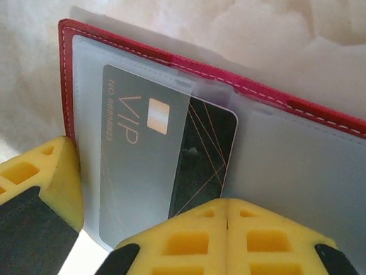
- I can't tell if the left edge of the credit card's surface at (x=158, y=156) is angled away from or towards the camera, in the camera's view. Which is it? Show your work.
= Normal (right, down, forward): x=-0.55, y=0.30, z=-0.78
Result: Away
